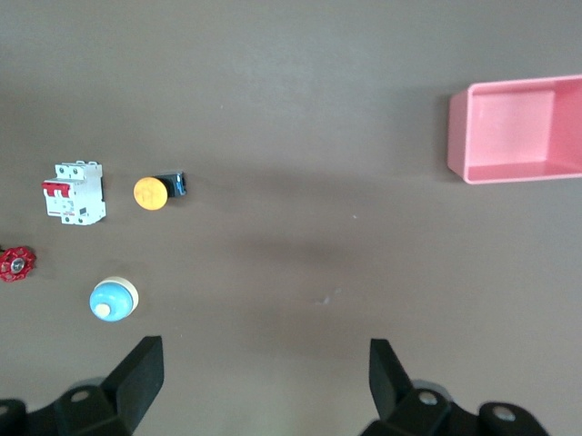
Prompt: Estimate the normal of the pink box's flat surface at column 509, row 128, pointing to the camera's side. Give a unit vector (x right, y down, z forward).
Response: x=-0.04, y=0.27, z=-0.96

